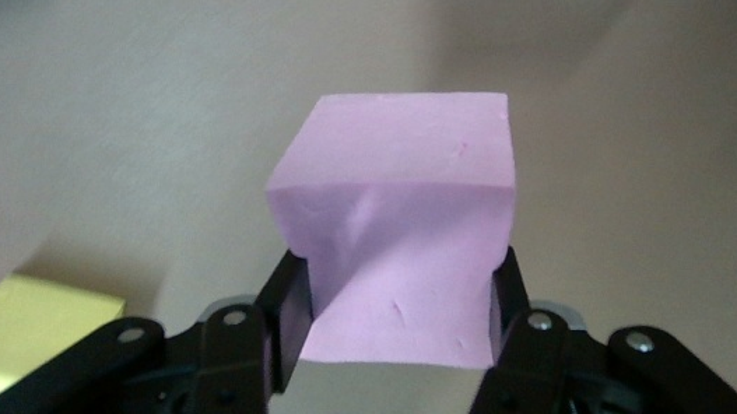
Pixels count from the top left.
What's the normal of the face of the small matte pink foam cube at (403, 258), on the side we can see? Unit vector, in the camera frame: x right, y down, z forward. [-0.19, 0.60, -0.77]
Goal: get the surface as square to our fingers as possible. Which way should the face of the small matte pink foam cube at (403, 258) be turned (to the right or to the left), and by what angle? Turn it to the right by 5°.
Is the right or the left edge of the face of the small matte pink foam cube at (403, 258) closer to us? The right edge.
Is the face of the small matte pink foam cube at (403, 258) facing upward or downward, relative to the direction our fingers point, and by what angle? Downward by 20°.
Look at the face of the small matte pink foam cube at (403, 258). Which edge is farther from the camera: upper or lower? The lower edge.
